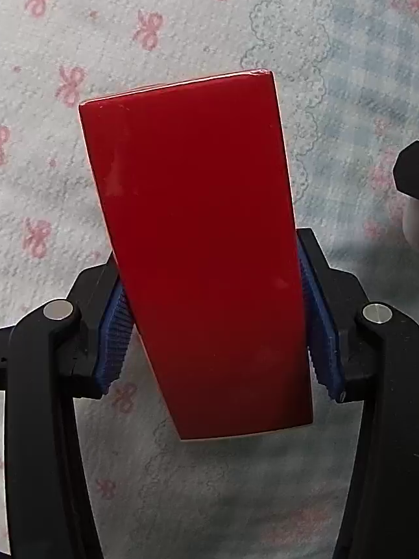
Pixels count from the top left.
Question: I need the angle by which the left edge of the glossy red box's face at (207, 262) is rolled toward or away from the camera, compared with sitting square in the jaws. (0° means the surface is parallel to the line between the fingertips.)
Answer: 2 deg toward

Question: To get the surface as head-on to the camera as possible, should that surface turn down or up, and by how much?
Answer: turn it 23 deg up

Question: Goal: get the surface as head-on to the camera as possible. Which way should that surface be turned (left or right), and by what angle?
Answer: turn it 1 deg left

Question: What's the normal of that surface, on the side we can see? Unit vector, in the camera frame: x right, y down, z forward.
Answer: x=0.02, y=0.43, z=-0.90

